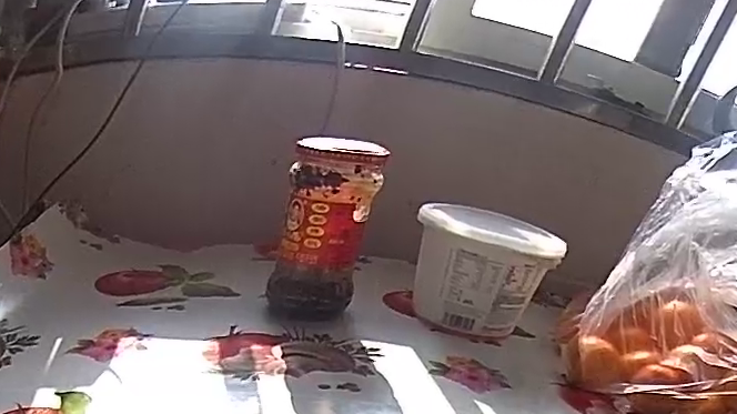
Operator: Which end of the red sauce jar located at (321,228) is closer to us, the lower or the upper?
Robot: the upper end
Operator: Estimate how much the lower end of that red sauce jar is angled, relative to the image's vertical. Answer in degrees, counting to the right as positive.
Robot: -11
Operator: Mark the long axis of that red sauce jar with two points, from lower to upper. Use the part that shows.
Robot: (305,319) and (341,138)
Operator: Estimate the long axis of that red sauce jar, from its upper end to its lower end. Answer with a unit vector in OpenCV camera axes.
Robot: (-0.17, 0.97, 0.19)
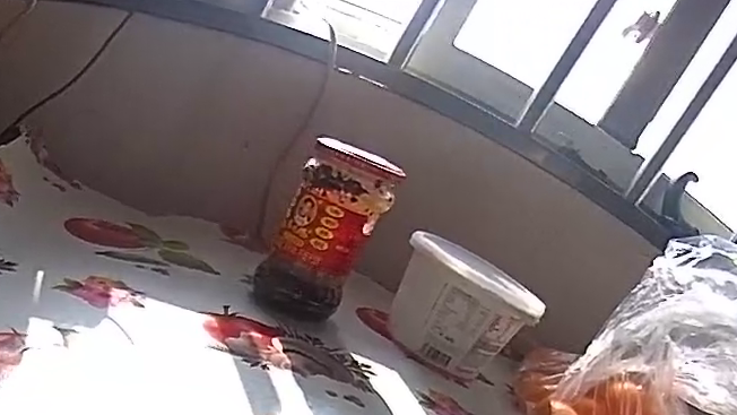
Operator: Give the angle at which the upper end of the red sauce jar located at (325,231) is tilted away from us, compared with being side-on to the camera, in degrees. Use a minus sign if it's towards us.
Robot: -12
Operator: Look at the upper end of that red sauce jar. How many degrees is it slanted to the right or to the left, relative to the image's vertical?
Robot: 28° to the right
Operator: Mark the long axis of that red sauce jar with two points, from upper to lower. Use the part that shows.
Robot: (368,152) and (282,313)
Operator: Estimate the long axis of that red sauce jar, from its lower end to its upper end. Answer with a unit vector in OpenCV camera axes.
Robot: (0.46, -0.87, -0.15)
